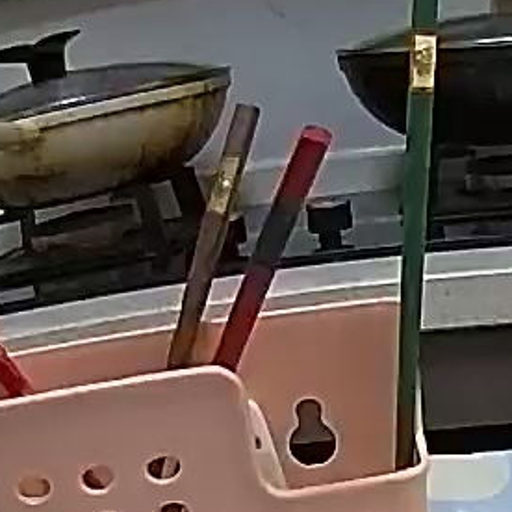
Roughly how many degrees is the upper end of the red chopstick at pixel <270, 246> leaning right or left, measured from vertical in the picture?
22° right
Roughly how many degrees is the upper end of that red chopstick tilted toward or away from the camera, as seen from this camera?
27° toward
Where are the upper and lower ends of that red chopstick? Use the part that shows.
<319, 127> and <224, 367>
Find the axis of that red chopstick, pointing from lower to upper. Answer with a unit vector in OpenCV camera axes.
x=0.30, y=-0.84, z=-0.46
